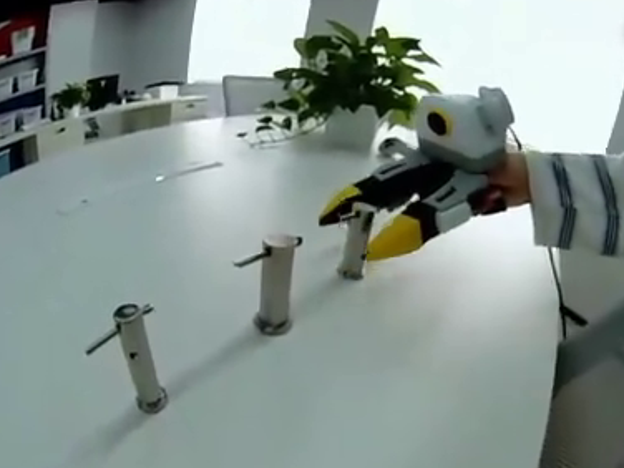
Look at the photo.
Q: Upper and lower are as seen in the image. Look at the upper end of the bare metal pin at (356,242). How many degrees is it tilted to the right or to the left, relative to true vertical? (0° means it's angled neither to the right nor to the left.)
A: 2° to the left
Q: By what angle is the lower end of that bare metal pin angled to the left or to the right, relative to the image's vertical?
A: 11° to the left
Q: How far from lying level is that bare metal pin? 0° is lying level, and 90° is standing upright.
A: 87°
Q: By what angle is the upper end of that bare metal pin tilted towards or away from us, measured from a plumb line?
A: 2° away from us
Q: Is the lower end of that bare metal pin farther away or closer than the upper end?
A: Farther away
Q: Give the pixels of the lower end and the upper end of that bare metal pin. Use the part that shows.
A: (349,279) and (364,205)
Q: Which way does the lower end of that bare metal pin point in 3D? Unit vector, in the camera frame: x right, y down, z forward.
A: [-0.12, 0.92, 0.37]
